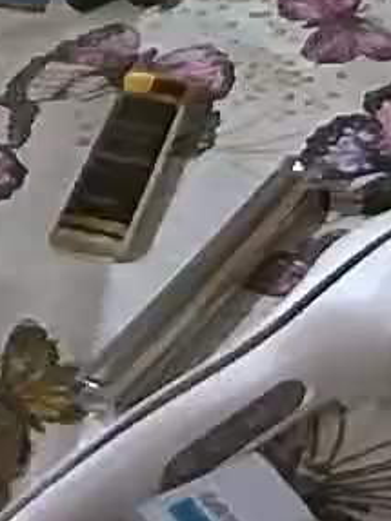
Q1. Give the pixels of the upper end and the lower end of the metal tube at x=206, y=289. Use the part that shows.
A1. x=308, y=172 and x=97, y=400

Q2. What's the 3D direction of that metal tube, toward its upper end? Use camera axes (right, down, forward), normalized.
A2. (0.56, -0.63, 0.53)

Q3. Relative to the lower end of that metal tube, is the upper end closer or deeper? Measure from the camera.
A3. Deeper.

